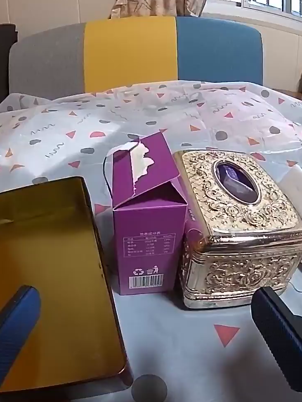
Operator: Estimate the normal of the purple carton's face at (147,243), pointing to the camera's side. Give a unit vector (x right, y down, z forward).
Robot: [0.16, 0.57, -0.81]
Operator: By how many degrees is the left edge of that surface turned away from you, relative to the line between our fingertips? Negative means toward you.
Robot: -8
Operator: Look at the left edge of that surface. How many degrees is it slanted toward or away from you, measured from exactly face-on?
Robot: toward me by 12°
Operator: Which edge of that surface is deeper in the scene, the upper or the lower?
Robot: the lower edge
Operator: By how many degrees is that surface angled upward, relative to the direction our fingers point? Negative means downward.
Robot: -22
